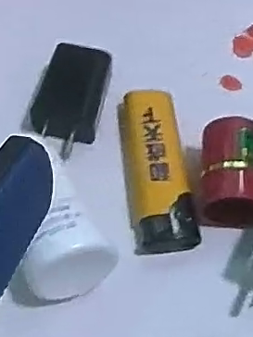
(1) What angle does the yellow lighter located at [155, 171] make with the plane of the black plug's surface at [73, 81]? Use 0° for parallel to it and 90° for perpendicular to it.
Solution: 1°
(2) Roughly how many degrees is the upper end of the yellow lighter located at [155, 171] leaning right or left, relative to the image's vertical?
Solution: 8° left
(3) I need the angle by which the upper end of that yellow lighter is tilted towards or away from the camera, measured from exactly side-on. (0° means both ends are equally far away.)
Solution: 31° away
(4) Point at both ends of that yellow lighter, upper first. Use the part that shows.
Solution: [144, 89] and [167, 253]
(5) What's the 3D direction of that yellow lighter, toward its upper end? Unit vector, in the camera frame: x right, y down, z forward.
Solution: x=-0.07, y=-0.86, z=0.51
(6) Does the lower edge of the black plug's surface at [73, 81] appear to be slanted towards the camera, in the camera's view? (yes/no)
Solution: yes
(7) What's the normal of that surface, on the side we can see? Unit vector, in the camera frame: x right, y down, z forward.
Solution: x=-0.01, y=-0.53, z=-0.85
